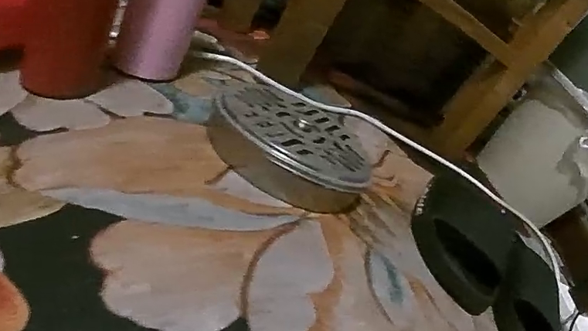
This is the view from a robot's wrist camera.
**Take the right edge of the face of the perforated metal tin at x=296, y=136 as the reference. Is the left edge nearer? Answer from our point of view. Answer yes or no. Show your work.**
Normal (right, down, forward): (0.48, -0.76, -0.44)
Result: yes

